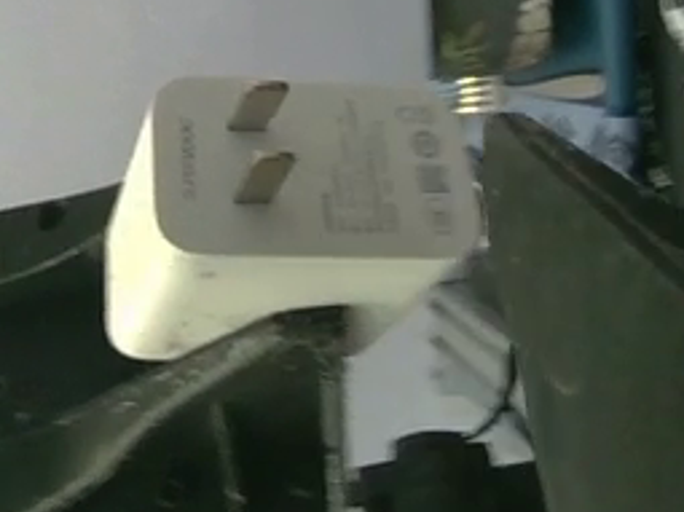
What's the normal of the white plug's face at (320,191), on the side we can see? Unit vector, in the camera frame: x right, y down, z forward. [0.23, -0.36, -0.91]
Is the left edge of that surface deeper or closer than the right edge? closer
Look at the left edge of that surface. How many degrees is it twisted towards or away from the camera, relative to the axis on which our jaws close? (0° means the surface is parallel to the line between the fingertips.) 9 degrees towards
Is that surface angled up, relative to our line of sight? yes
